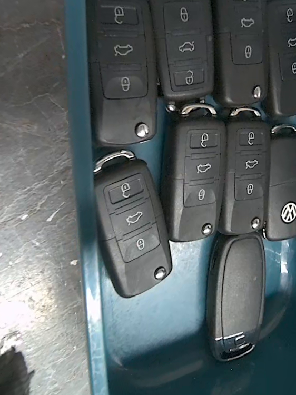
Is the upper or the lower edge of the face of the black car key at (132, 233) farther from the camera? Lower
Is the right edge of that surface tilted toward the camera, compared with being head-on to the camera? No
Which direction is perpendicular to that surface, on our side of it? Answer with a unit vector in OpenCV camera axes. x=0.32, y=0.23, z=-0.92
